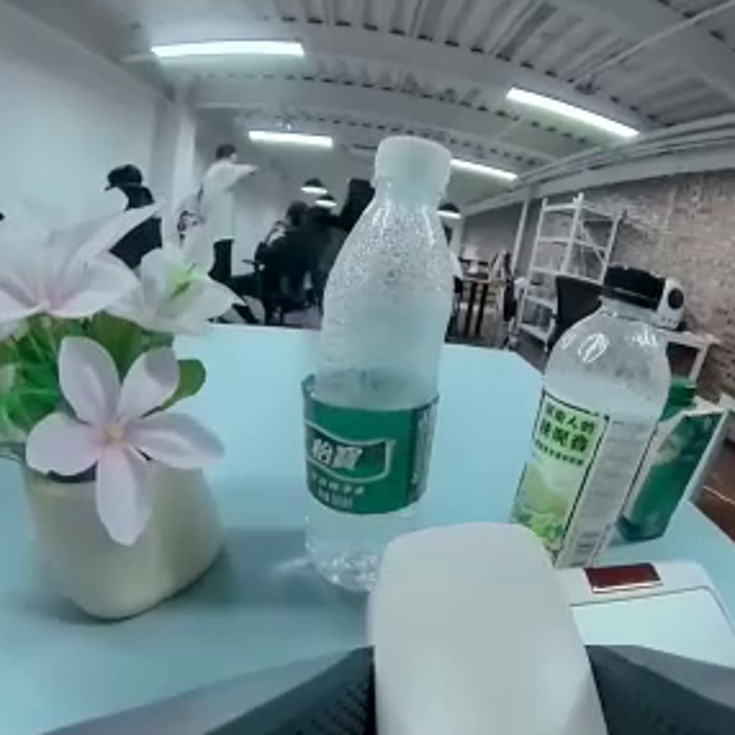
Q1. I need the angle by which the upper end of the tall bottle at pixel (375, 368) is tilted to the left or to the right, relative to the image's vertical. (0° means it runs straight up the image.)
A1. To the right by 9 deg.

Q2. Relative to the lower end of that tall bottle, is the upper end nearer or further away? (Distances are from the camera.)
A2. Nearer.

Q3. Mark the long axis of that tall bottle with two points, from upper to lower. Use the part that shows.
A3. (423, 139) and (350, 589)

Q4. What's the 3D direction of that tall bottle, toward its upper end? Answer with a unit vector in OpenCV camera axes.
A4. [0.15, -0.98, -0.12]

